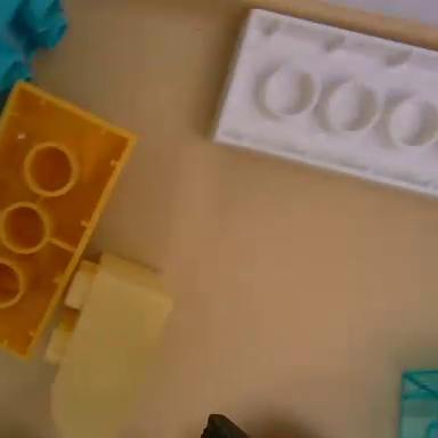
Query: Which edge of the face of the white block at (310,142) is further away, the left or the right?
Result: the right edge
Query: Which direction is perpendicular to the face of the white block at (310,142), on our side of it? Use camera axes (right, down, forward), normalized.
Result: [0.18, 0.06, -0.98]
